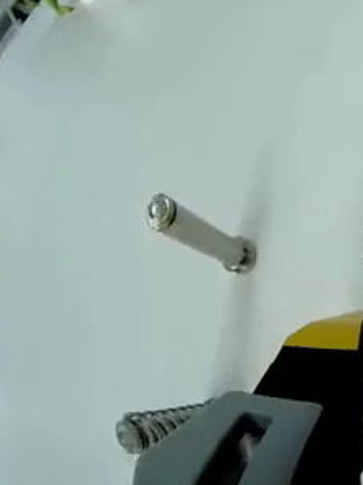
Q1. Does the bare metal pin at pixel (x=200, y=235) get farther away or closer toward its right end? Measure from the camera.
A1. farther away

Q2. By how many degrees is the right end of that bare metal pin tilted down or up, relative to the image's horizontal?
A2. 29 degrees down

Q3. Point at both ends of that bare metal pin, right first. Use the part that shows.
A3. (x=254, y=263) and (x=148, y=204)

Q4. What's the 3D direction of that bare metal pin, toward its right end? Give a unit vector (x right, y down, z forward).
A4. x=0.58, y=0.26, z=0.77

